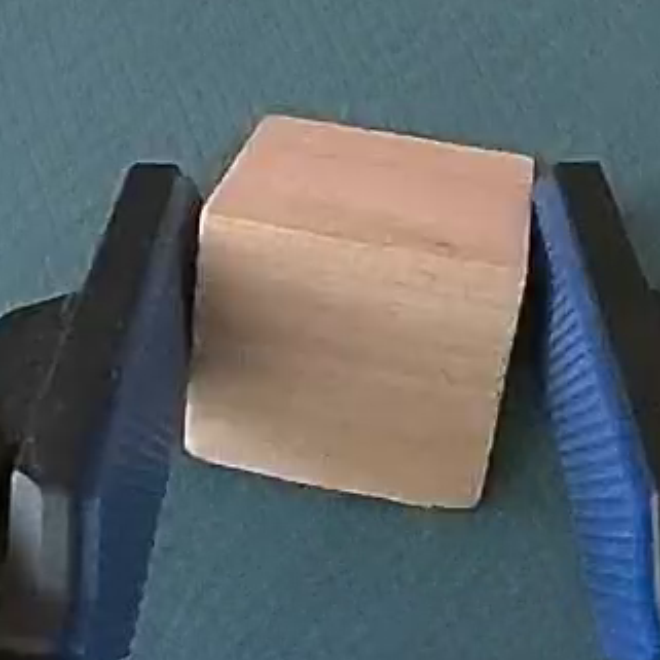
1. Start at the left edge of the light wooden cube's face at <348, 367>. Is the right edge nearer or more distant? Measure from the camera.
Nearer
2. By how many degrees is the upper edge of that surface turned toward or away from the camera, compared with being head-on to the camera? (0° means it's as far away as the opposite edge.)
38° toward the camera
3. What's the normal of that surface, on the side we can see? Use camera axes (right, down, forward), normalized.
[-0.21, 0.58, -0.79]
